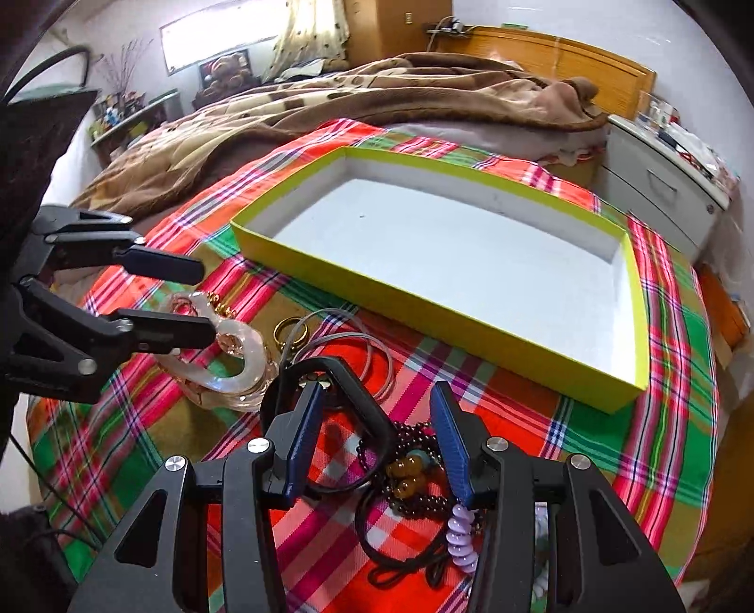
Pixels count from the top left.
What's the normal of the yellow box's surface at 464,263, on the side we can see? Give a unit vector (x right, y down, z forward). [-0.05, -0.61, -0.79]
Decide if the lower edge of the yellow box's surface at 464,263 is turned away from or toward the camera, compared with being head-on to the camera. toward
